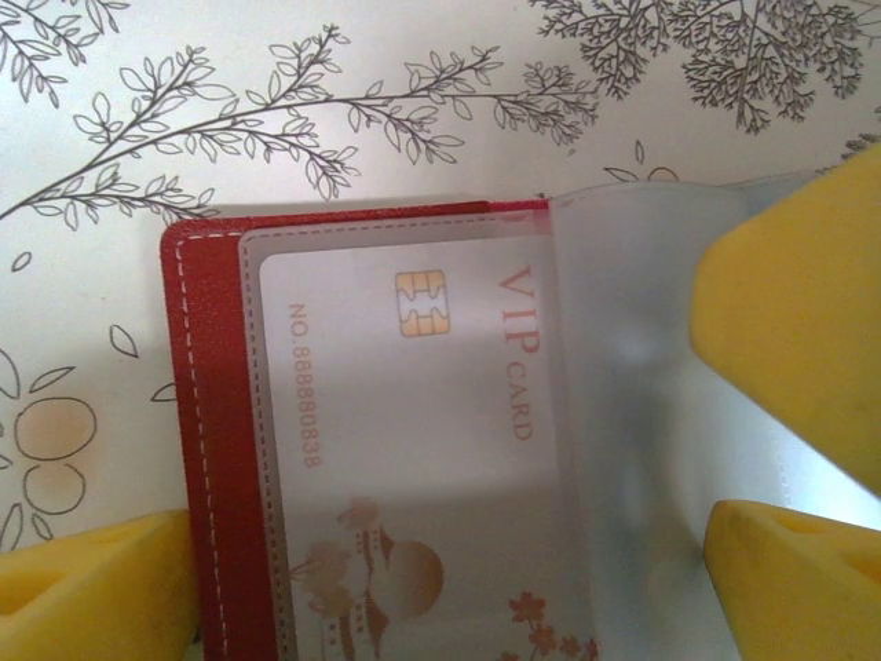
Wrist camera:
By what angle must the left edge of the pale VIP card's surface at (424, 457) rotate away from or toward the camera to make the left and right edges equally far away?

Turn it away from the camera by 6 degrees

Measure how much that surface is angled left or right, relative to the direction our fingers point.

Right by 11 degrees

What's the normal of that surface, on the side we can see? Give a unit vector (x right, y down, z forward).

x=0.14, y=-0.08, z=-0.99

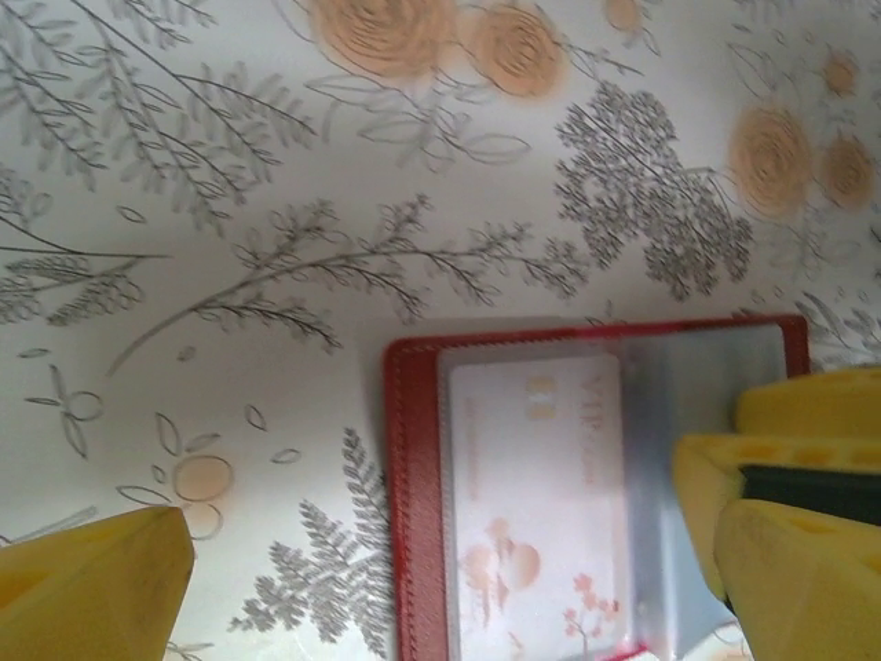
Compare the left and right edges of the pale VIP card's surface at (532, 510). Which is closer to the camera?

Left

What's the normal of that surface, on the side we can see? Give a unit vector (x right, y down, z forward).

x=0.33, y=-0.01, z=-0.94

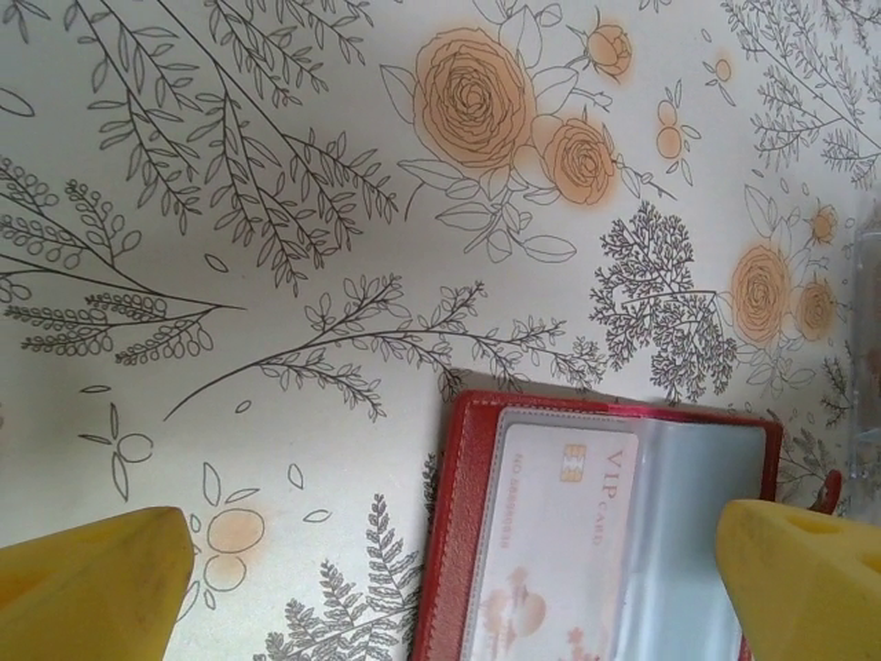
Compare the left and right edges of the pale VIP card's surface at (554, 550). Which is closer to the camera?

Left

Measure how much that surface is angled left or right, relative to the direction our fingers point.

Right by 30 degrees

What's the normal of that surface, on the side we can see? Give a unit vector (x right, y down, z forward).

x=0.45, y=0.04, z=-0.89

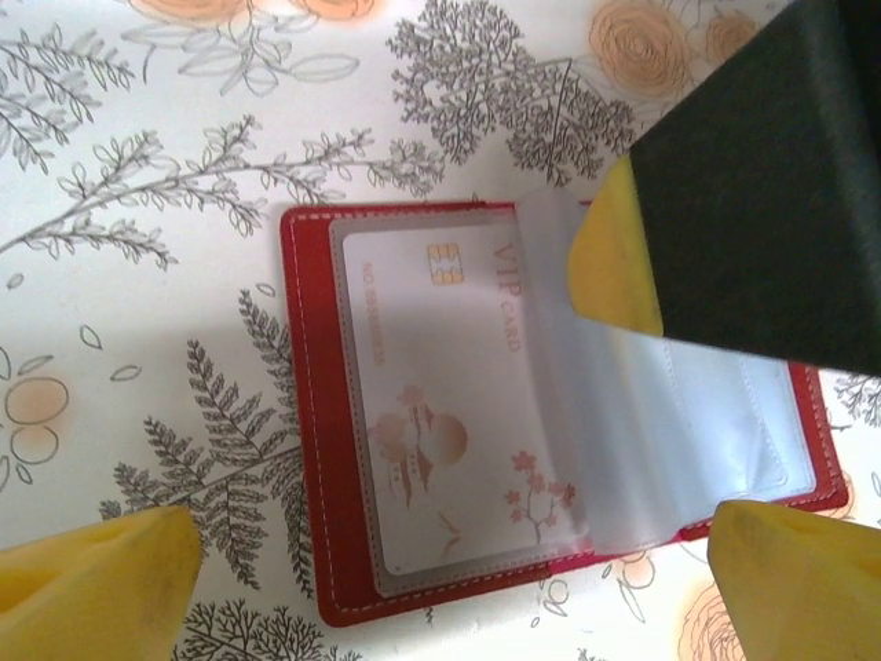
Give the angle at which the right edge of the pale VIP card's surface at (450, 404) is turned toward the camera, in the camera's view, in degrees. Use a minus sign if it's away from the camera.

-14

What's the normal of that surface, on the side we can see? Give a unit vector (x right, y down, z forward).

x=0.22, y=-0.21, z=-0.95

